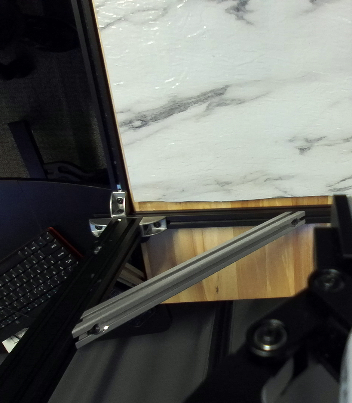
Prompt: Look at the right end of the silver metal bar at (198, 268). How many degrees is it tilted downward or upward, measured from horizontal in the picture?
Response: upward by 28°

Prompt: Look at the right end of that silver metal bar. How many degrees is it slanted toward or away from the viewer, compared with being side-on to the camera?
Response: away from the viewer by 25°

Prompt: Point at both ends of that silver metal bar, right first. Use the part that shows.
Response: (304, 212) and (70, 335)

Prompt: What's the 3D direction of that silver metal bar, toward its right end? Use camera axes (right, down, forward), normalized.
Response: x=0.85, y=-0.34, z=0.41

